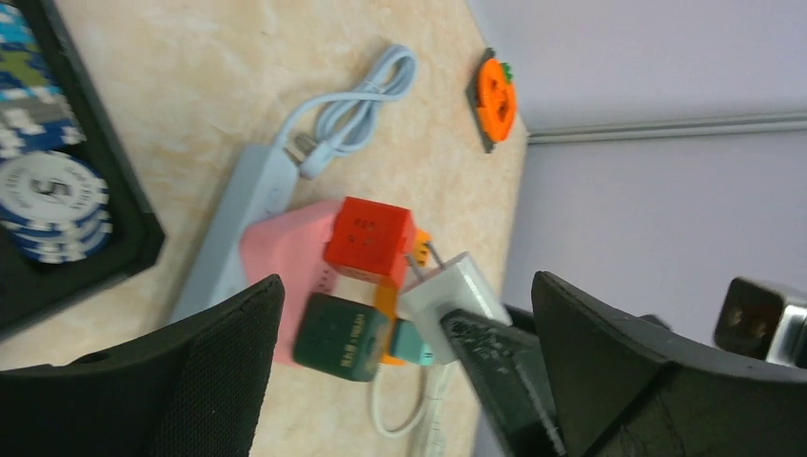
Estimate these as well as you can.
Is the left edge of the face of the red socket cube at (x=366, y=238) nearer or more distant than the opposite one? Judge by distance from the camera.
More distant
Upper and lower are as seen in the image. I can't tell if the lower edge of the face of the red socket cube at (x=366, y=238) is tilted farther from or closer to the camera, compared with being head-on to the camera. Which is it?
Closer
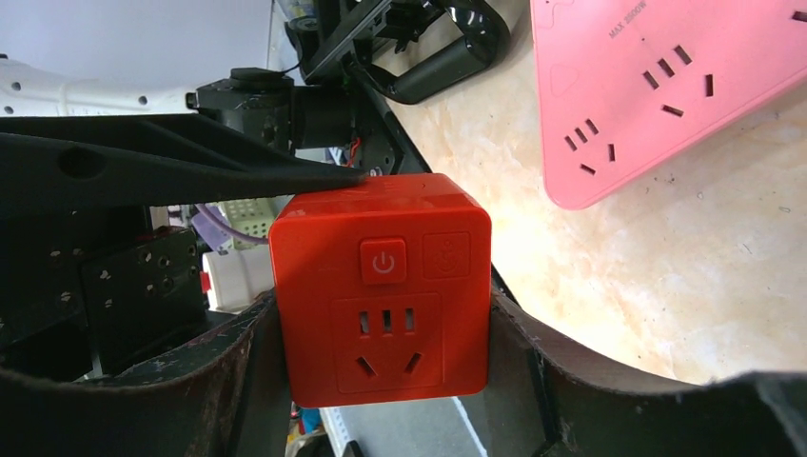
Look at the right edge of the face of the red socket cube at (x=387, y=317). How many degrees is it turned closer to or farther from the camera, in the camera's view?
2° farther
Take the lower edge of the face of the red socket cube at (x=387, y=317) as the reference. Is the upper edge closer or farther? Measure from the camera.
Closer
